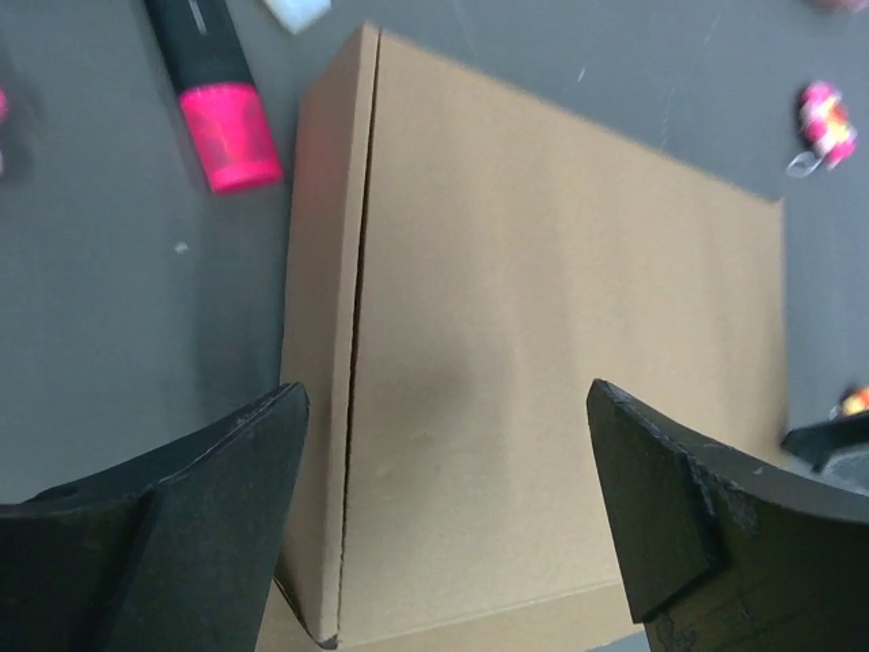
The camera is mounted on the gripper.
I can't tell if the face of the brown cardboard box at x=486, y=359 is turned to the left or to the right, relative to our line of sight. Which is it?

right

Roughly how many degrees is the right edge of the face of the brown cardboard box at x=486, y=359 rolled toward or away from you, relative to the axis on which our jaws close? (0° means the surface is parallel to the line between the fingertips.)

away by 33 degrees

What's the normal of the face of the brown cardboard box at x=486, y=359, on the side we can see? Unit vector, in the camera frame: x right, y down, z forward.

[0.52, -0.04, -0.85]

